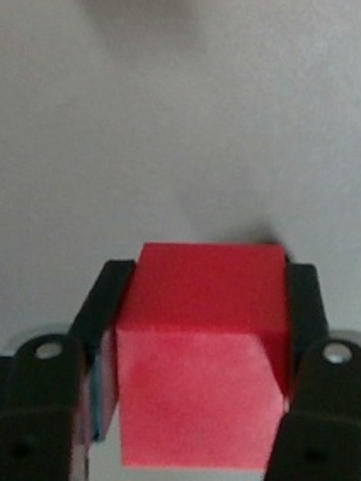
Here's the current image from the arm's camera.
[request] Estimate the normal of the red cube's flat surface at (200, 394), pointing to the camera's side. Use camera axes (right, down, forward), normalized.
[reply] (-0.15, 0.43, -0.89)
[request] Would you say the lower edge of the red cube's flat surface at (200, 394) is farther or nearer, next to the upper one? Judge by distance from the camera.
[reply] Farther
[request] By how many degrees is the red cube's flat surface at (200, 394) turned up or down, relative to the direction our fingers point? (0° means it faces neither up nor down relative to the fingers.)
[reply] 7 degrees down
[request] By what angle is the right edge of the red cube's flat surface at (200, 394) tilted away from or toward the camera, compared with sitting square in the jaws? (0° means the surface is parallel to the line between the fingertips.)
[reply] 3 degrees toward the camera
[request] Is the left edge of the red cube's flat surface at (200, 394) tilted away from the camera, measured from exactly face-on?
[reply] Yes
